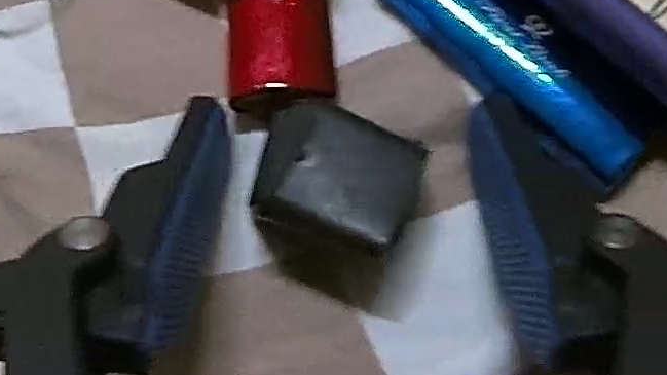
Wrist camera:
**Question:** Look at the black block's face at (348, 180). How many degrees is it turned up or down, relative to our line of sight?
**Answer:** up by 15°

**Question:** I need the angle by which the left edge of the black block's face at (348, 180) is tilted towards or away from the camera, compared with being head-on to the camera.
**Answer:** towards by 3°

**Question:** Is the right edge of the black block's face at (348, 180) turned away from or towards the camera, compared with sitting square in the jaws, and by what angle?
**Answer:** away by 2°

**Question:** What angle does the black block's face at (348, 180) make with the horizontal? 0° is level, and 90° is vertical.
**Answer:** 6°

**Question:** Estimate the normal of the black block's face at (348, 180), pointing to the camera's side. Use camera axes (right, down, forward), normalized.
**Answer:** [0.03, -0.24, -0.97]

